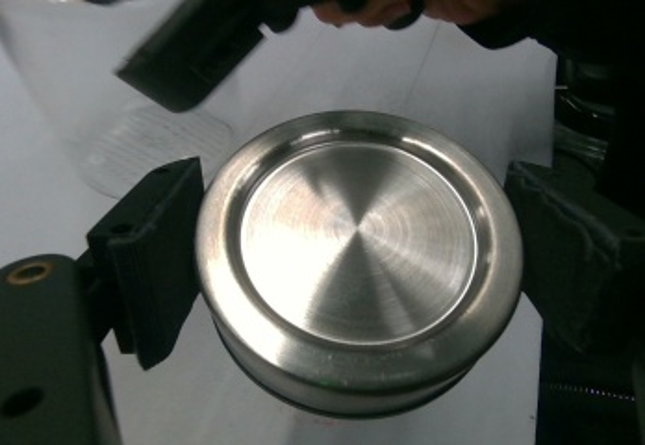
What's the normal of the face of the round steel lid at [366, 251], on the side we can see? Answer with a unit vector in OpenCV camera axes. x=0.00, y=-0.52, z=-0.85
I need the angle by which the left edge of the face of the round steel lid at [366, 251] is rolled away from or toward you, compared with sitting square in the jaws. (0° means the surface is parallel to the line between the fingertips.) 0 degrees.
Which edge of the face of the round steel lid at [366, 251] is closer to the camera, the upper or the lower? Lower.
